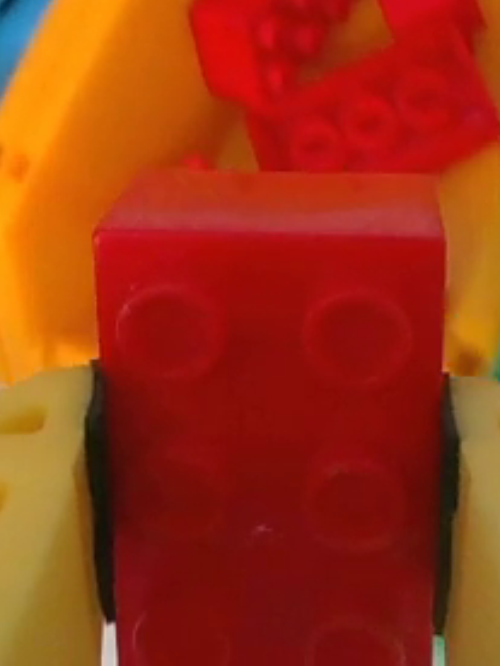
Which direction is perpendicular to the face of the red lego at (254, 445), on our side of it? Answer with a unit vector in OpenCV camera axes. (-0.07, 0.37, -0.92)
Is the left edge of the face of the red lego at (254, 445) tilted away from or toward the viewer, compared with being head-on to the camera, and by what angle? Away by 4 degrees.
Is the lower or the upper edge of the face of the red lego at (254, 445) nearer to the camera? Upper.
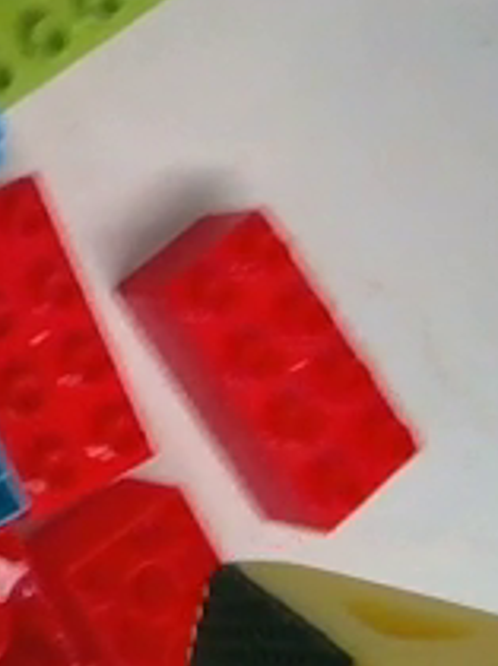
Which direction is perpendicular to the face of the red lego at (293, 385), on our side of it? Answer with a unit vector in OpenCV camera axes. (0.58, -0.03, -0.81)
